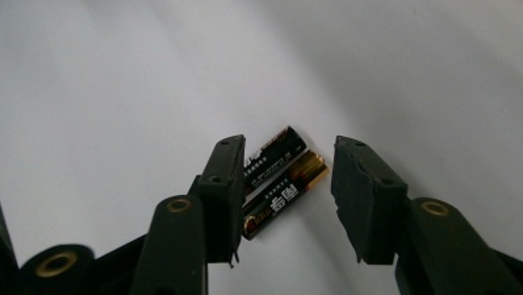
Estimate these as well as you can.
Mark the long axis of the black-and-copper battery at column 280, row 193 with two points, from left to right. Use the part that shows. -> column 238, row 230 and column 321, row 157
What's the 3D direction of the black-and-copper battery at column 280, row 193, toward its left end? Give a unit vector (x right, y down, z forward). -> [-0.76, 0.65, -0.01]
